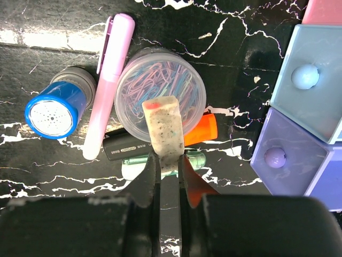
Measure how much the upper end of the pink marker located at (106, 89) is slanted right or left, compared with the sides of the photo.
12° right.
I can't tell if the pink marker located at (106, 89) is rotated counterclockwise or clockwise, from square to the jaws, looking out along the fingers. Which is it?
Clockwise.
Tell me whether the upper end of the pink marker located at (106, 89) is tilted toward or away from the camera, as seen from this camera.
Toward.
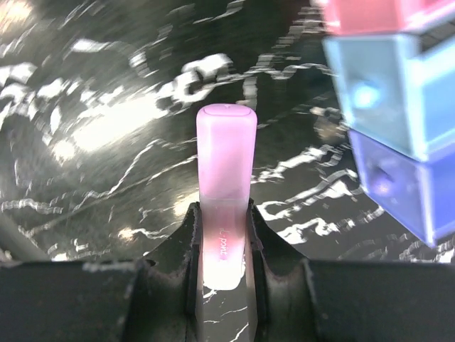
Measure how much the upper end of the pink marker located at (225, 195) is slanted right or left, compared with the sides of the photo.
1° right.
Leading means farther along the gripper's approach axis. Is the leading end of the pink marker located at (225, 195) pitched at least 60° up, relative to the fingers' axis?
Yep.
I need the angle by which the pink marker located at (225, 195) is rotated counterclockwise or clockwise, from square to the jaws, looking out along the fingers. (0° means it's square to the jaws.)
2° clockwise.
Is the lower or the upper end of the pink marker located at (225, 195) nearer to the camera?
Upper.
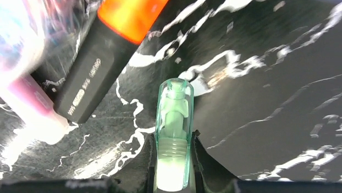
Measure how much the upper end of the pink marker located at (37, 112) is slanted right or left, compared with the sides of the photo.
40° left.
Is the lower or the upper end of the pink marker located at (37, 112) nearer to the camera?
Upper.
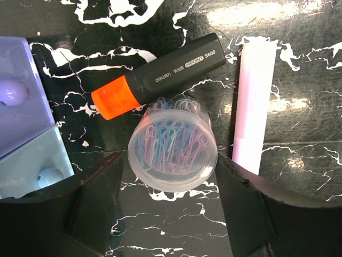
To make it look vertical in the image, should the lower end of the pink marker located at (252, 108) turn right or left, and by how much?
Turn it 6° right.
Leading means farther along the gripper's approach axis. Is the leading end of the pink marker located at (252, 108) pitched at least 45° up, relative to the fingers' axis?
Yep.
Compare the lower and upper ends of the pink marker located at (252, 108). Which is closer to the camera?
Upper.
